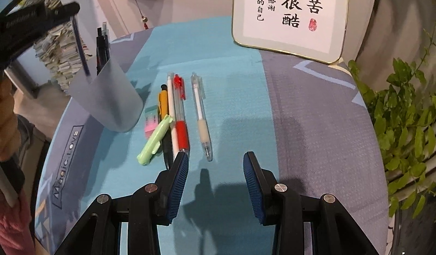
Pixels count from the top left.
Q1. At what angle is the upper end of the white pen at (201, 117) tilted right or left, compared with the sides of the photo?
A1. Left by 9°.

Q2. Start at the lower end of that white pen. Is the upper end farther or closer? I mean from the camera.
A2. Farther.

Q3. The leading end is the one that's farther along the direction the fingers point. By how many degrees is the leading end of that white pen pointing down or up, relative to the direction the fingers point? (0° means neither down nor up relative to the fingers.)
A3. Up by 39°.

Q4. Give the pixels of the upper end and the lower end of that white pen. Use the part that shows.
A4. (195, 72) and (208, 161)

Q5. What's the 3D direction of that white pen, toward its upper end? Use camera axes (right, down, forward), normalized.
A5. x=-0.18, y=-0.85, z=0.50

